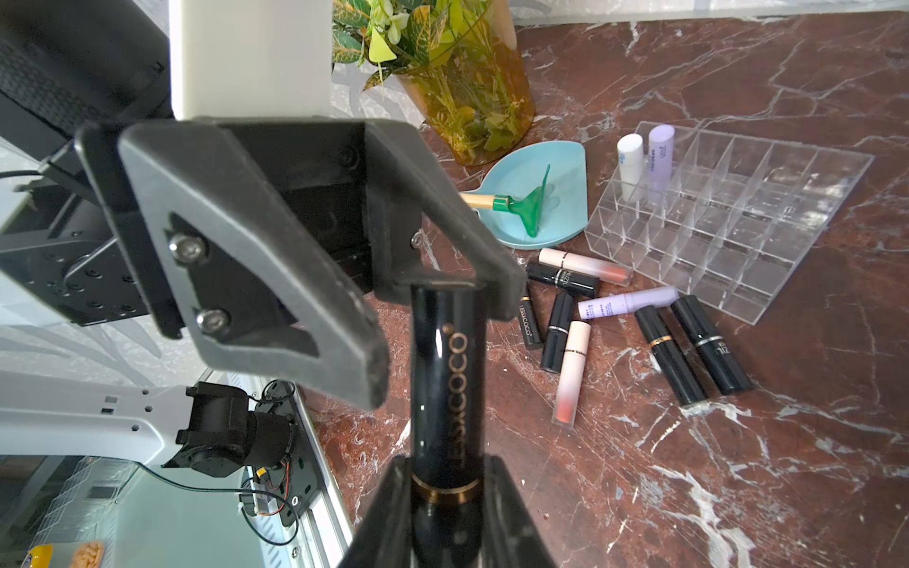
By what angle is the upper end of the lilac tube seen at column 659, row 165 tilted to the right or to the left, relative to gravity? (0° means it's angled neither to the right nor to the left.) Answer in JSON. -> {"direction": "right", "degrees": 2}
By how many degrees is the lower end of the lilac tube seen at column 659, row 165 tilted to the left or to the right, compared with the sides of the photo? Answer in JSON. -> {"direction": "left", "degrees": 4}
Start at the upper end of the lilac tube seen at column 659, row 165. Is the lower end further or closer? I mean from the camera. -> further
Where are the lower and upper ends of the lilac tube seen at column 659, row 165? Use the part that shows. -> column 657, row 204 and column 662, row 124
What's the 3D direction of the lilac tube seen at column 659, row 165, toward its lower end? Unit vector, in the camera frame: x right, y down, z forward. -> x=0.43, y=0.49, z=0.76
